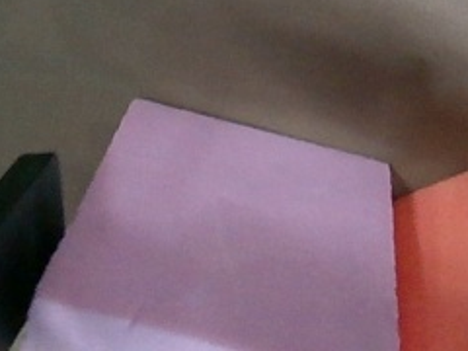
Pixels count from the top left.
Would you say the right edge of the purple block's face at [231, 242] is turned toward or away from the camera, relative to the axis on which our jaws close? Away.
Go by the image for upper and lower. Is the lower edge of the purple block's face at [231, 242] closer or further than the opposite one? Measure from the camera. Closer.
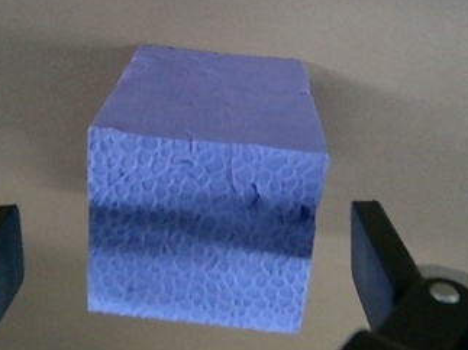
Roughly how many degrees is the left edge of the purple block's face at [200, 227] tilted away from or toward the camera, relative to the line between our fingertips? Away by 3°.
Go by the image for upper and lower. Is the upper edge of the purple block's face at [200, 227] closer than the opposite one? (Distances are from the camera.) Yes.
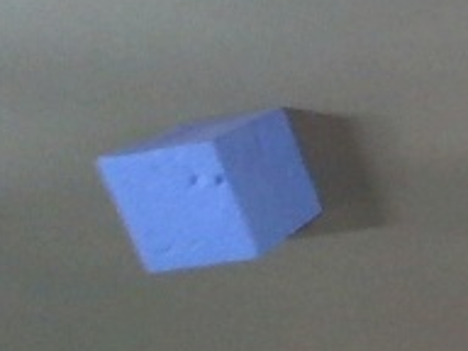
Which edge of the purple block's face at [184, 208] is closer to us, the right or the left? Right.
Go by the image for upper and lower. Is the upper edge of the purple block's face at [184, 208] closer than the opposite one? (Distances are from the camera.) Yes.
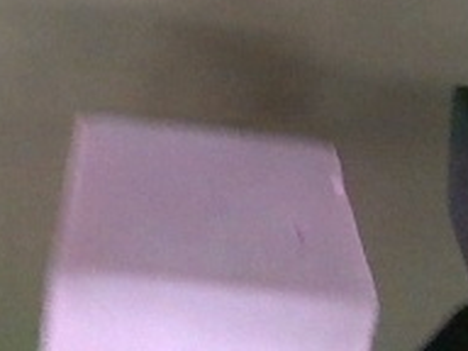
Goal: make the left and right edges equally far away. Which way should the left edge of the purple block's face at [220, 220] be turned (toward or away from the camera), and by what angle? Turn it away from the camera by 10°.
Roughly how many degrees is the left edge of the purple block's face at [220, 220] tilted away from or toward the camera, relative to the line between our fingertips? Toward by 8°.
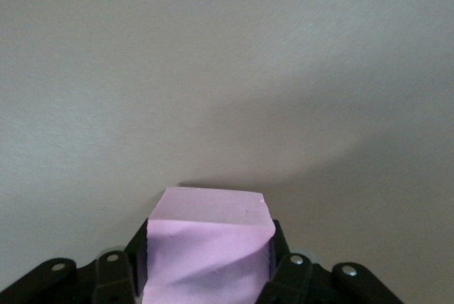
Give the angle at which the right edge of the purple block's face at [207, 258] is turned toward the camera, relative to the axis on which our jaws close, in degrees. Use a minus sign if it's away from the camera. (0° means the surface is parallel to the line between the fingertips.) -2
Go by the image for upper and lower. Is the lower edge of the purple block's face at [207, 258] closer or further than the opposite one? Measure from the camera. Further.
